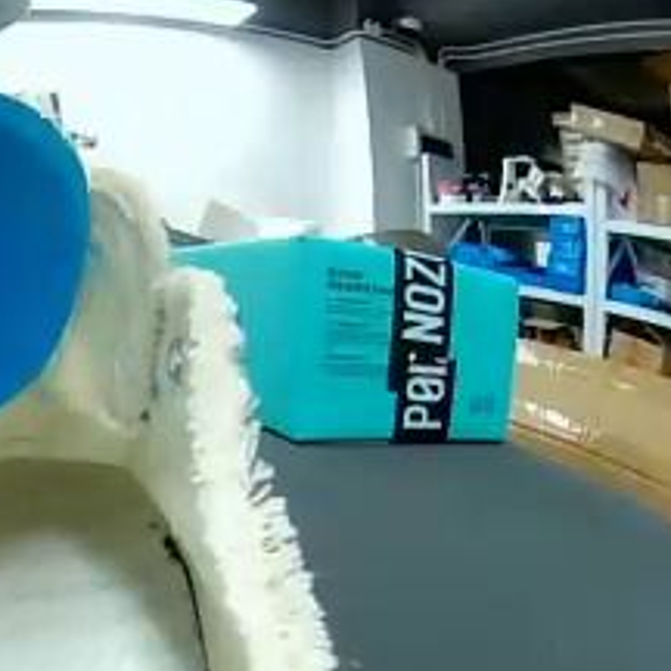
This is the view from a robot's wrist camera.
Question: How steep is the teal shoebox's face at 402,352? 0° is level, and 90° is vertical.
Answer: 88°.

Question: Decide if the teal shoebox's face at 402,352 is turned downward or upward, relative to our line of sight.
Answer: Downward.

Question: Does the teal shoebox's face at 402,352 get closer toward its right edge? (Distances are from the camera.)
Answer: No.

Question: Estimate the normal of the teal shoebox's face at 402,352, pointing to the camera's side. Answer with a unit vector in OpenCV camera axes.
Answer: x=0.56, y=0.10, z=-0.83

